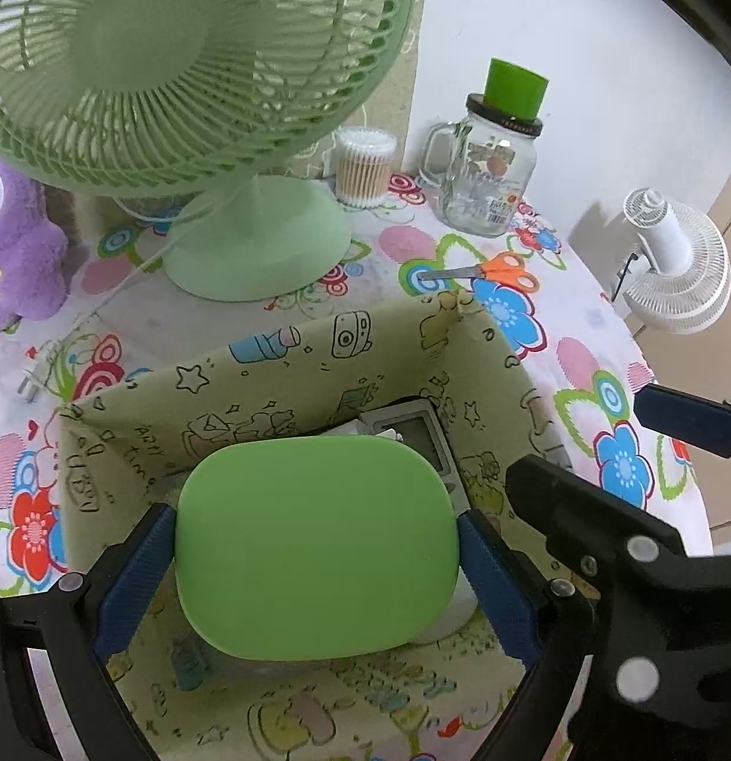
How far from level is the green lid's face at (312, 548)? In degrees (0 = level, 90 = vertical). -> 1 degree
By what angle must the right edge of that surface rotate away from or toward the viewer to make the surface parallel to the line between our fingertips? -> 0 degrees
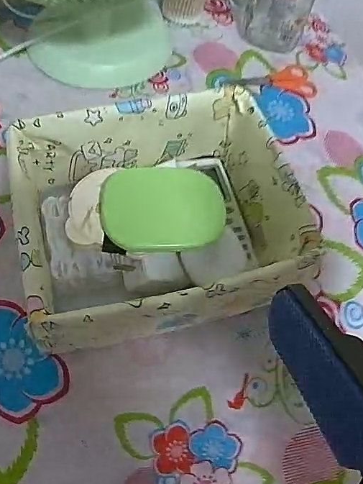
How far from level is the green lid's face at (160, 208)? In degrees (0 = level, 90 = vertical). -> 4 degrees
